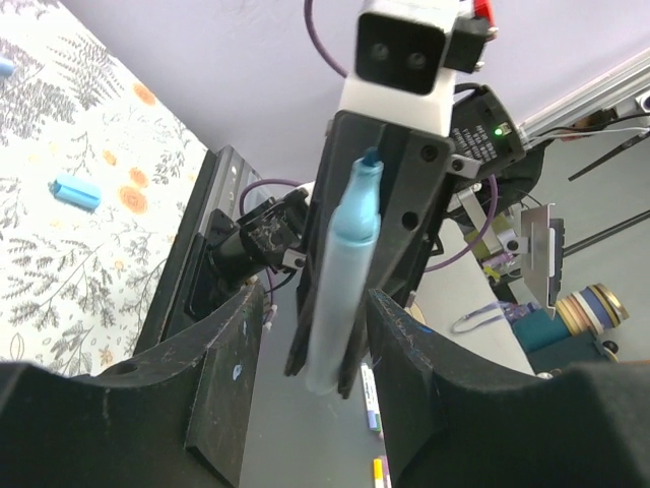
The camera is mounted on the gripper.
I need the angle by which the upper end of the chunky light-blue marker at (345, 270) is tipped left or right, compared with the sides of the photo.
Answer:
13 degrees right
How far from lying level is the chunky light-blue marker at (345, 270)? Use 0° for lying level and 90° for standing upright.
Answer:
44 degrees
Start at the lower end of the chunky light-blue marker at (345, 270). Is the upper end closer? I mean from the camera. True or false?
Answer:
True
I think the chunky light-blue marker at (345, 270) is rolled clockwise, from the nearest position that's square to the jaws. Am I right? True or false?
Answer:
True
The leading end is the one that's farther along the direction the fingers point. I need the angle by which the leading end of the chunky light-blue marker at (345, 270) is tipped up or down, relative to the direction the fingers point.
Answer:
73 degrees up
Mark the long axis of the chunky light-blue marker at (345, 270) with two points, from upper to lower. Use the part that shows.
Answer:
(373, 149) and (316, 393)
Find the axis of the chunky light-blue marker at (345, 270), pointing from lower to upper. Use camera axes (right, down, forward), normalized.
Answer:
[0.16, -0.83, -0.53]
